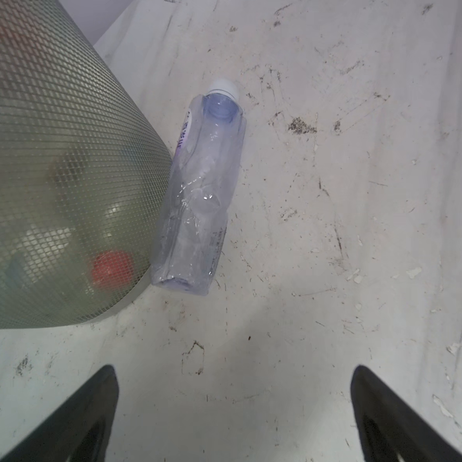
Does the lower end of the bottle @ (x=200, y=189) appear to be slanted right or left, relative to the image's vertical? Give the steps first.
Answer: Ends: lower (x=176, y=290); upper (x=227, y=79)
Result: left
